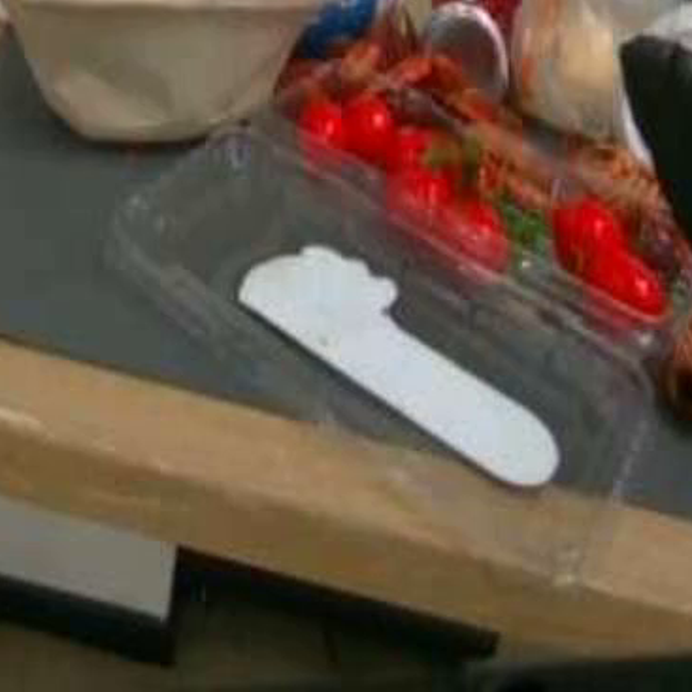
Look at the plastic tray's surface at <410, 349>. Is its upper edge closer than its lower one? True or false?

False

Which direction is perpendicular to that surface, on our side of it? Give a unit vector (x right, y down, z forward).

(0.20, -0.80, -0.57)

